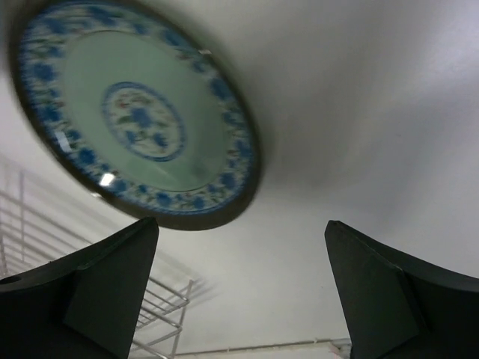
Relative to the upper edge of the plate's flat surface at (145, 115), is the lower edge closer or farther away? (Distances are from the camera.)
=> Farther away
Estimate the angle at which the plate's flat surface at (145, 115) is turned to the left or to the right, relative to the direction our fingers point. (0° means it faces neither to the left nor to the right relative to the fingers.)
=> 17° to the left
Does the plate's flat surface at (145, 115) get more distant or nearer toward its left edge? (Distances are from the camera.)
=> More distant
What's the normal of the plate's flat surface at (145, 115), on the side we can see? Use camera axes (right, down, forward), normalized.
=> x=-0.30, y=0.65, z=-0.69
